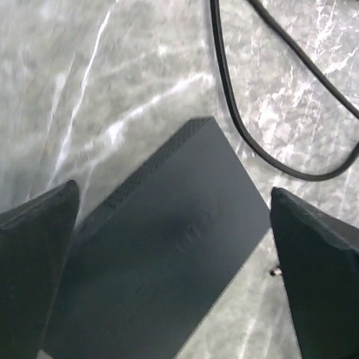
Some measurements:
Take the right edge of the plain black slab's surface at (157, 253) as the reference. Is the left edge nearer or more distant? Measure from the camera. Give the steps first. Normal (right, down, forward): [0.54, 0.07, -0.84]
Result: Nearer
